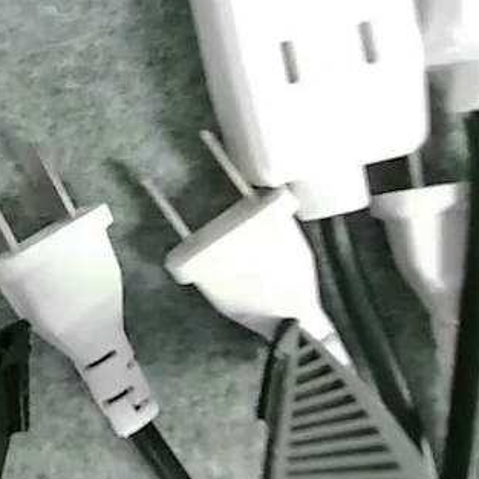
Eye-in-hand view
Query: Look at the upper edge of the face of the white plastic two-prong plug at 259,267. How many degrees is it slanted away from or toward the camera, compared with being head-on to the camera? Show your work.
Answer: Normal (right, down, forward): x=0.34, y=0.28, z=-0.90
Result: 20° toward the camera
